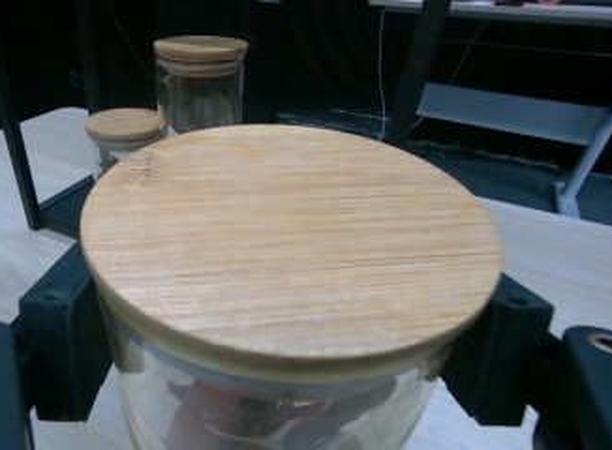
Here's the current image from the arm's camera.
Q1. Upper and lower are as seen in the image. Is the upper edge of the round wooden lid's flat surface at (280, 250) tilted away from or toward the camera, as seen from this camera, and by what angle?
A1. 49° away.

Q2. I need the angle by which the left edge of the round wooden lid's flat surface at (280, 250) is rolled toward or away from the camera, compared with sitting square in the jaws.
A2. 1° toward.

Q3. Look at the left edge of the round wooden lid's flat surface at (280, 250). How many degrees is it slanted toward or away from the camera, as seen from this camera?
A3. 10° toward.

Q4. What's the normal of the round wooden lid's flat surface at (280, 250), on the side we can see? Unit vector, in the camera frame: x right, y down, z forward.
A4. (0.14, -0.79, -0.59)

